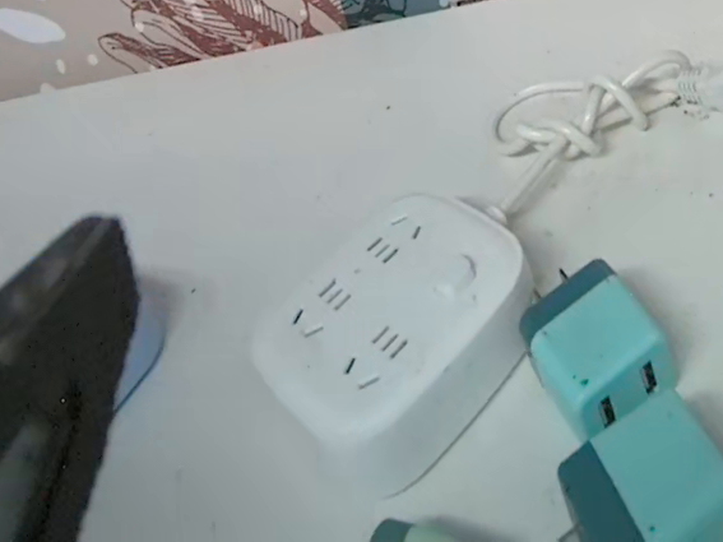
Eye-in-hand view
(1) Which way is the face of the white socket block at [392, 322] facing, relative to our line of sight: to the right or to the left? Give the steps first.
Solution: Normal (right, down, forward): [-0.37, -0.72, -0.59]
Result: To the left.
